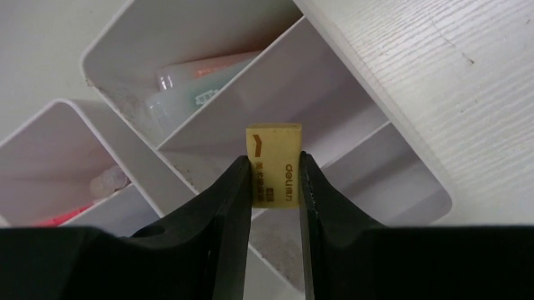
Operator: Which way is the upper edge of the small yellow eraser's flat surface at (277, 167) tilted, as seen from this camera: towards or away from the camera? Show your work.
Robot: Normal (right, down, forward): (-0.06, 0.24, -0.97)
Result: towards
